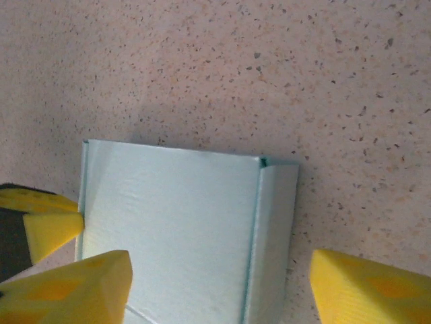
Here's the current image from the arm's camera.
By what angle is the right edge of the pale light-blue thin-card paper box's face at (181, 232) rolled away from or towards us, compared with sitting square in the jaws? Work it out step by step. Normal (right, down, forward): x=-0.52, y=-0.04, z=-0.85
Line between the fingertips: x=1.00, y=-0.01, z=-0.01
Result: Towards us by 31°.
